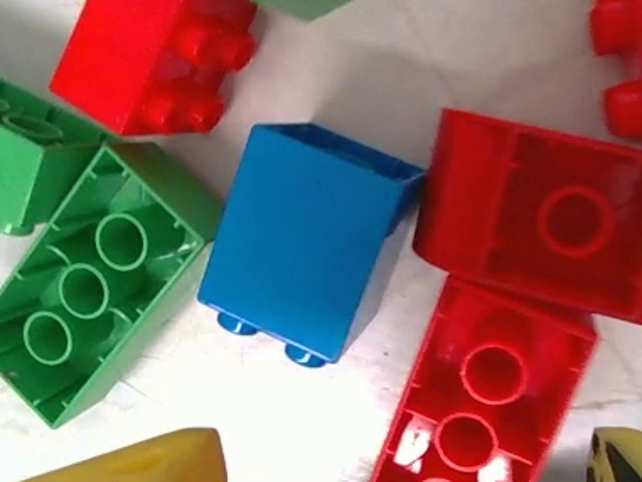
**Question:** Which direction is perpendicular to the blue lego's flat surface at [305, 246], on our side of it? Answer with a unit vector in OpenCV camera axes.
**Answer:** (-0.32, 0.17, -0.93)

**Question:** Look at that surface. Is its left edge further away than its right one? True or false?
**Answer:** True.

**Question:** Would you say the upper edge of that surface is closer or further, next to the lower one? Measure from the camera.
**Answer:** Closer.

